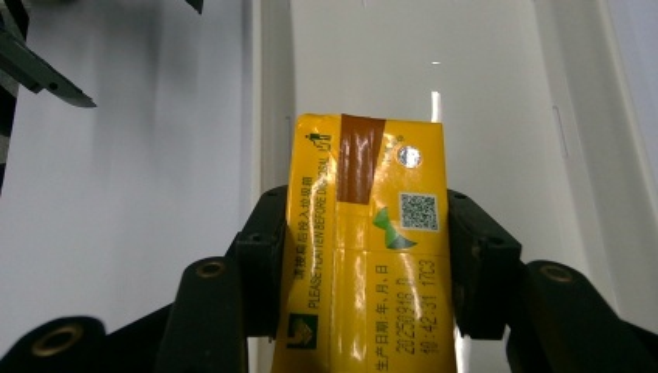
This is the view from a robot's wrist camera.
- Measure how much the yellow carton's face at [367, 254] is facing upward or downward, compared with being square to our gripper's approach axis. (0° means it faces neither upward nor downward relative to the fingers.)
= 37 deg upward
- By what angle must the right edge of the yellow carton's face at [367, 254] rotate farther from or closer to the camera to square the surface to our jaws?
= 0 deg
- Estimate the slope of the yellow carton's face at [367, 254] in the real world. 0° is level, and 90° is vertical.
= 5 deg
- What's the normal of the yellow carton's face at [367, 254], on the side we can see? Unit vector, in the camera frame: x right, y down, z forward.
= (0.01, -0.32, -0.95)
